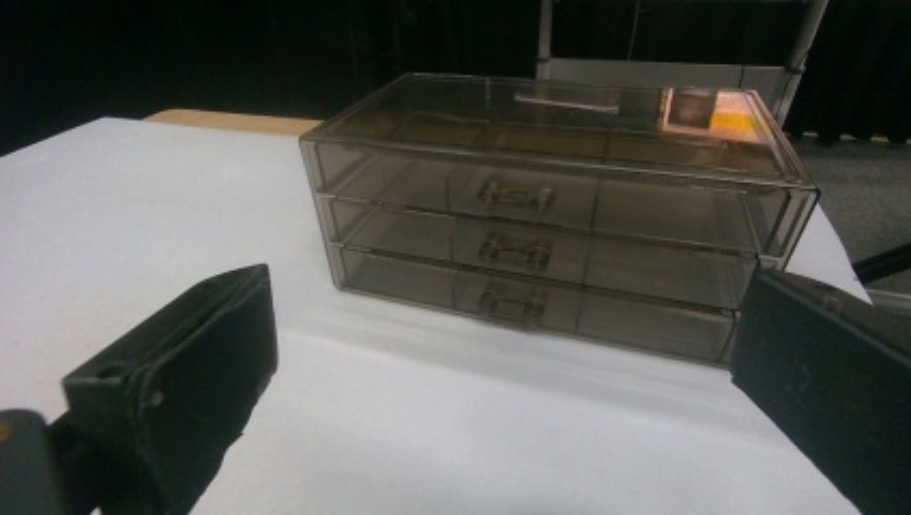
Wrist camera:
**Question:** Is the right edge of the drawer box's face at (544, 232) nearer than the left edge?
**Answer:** yes

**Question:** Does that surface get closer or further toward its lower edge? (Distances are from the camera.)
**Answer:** further

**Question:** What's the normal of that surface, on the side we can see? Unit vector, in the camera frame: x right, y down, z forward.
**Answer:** x=-0.32, y=0.53, z=-0.79

